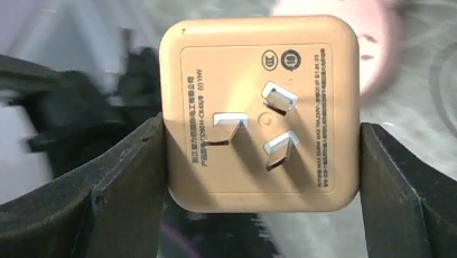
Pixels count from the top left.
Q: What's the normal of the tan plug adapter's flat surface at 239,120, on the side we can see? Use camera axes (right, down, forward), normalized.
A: [-0.17, 0.21, -0.96]
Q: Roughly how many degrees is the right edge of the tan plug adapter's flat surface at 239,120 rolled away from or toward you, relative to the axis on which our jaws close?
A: toward me by 3°
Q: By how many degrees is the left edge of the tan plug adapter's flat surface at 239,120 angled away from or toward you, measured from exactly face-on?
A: away from me by 9°
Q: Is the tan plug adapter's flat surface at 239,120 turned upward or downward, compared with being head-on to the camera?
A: downward
